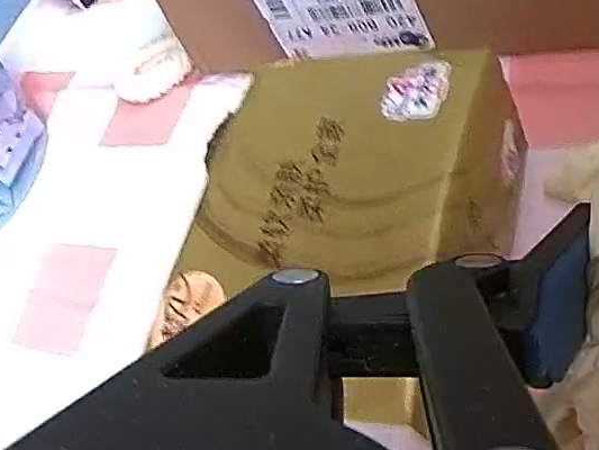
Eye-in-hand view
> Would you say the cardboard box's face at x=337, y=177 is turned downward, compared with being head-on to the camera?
No.
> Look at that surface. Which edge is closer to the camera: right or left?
Right.
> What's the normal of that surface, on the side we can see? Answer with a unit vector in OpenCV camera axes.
[-0.43, -0.58, -0.69]
